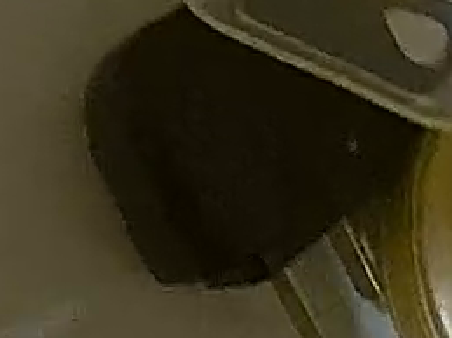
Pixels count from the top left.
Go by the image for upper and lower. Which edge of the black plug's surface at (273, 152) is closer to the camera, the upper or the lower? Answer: lower
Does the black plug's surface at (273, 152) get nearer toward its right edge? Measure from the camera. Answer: no
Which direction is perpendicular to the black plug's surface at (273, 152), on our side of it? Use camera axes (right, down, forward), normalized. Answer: (0.37, -0.15, -0.92)
